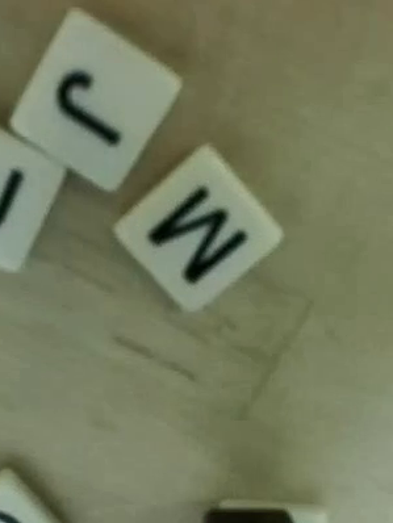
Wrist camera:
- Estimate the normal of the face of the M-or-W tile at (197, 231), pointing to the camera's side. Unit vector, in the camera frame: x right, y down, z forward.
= (0.03, 0.27, -0.96)
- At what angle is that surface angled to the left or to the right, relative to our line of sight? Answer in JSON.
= {"direction": "right", "degrees": 2}
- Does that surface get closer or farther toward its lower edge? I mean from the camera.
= Farther.
